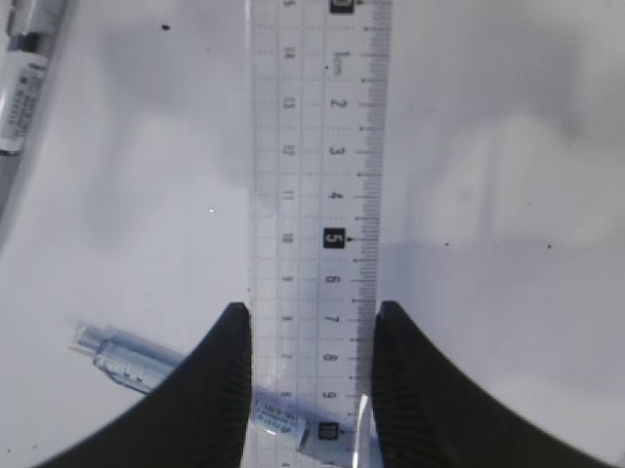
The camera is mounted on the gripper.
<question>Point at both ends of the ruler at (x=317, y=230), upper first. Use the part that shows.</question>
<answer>(x=321, y=0) and (x=312, y=467)</answer>
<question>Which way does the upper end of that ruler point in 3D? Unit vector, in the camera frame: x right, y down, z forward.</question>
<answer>[0.02, -0.95, -0.31]</answer>
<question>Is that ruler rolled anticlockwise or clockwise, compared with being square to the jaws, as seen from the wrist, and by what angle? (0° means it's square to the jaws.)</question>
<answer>1° clockwise</answer>
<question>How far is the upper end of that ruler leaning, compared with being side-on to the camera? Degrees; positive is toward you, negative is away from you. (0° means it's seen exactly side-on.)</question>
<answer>21</answer>
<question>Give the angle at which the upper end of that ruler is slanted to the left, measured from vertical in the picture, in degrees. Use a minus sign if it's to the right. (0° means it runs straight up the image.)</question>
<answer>-1</answer>
